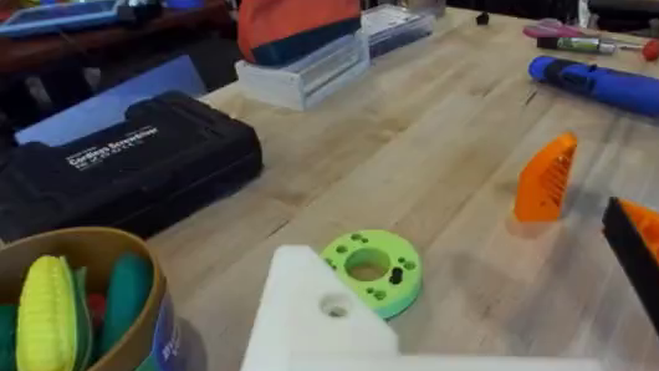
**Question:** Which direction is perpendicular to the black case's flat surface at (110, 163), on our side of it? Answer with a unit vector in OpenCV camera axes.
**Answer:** x=-0.09, y=-0.80, z=-0.59

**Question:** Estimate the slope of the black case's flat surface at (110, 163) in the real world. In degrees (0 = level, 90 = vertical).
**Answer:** 1°

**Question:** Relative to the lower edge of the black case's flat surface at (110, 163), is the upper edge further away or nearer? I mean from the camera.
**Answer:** further away

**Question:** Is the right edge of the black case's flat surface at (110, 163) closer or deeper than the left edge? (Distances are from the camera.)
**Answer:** closer

